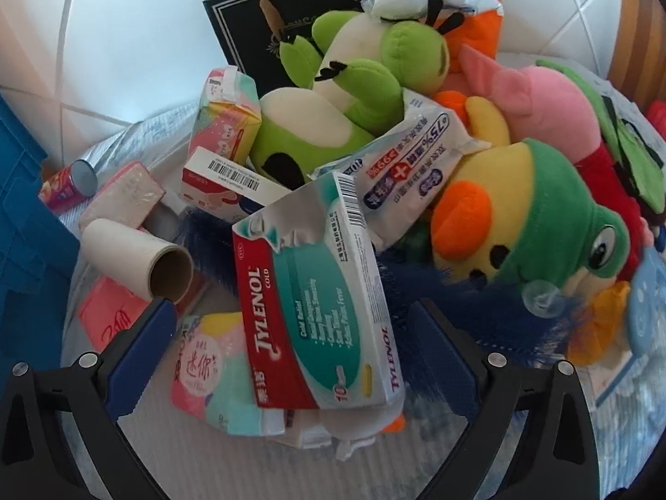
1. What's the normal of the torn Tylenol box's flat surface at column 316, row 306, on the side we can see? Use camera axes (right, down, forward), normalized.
[-0.45, -0.17, -0.88]
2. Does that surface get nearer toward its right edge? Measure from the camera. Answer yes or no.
yes
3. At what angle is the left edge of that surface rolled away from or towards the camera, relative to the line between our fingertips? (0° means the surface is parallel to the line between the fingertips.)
35 degrees away
